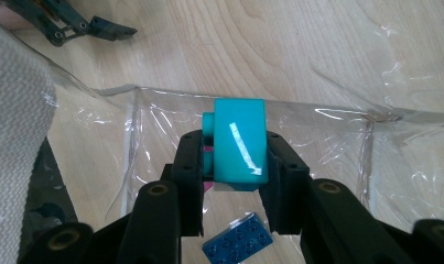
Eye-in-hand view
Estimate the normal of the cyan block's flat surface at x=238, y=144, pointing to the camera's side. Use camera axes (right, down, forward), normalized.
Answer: [-0.02, -0.33, -0.94]
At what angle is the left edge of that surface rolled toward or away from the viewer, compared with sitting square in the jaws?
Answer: away from the viewer by 4 degrees
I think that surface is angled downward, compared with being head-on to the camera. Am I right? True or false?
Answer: false
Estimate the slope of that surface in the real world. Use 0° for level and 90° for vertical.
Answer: 21 degrees
